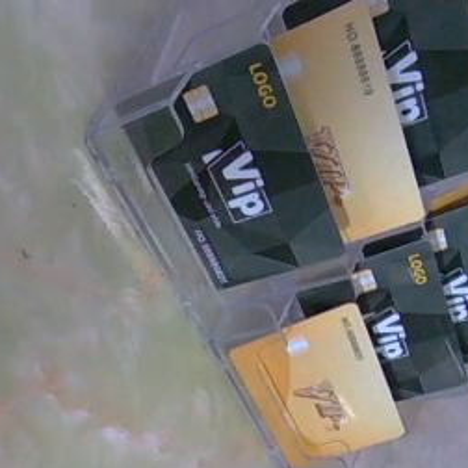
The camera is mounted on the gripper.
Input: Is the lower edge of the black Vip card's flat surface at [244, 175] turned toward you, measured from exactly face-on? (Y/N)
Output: N
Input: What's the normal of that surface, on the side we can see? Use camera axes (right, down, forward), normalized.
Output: (-0.09, 0.59, -0.80)
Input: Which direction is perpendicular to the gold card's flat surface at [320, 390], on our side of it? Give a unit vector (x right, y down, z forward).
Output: (0.08, 0.50, -0.86)
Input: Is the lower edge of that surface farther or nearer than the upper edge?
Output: Farther
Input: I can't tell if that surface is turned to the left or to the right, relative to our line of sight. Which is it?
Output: Right
